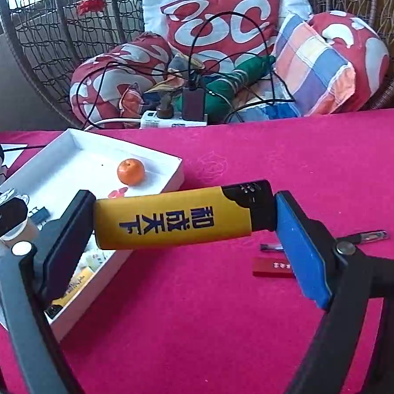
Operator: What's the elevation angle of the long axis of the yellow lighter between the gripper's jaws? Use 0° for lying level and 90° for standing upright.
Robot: 6°.
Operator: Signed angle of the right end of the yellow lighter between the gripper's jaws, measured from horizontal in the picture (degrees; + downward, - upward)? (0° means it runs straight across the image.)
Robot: -8
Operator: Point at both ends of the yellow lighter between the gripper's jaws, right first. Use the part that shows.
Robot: (275, 203) and (94, 227)
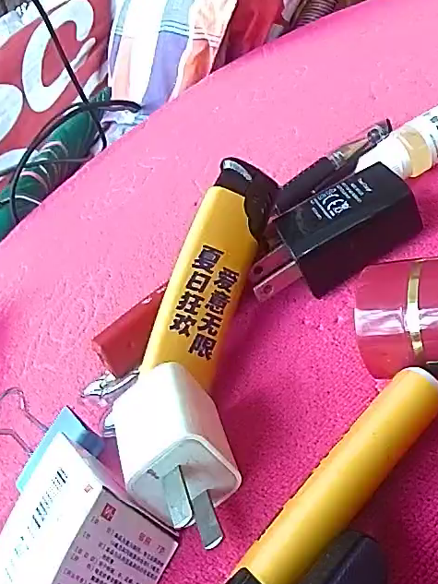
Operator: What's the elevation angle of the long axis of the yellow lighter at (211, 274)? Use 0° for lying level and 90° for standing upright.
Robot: 14°.
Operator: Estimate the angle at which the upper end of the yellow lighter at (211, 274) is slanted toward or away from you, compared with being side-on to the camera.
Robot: 22° away from me.
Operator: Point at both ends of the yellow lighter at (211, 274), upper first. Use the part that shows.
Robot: (261, 169) and (171, 383)
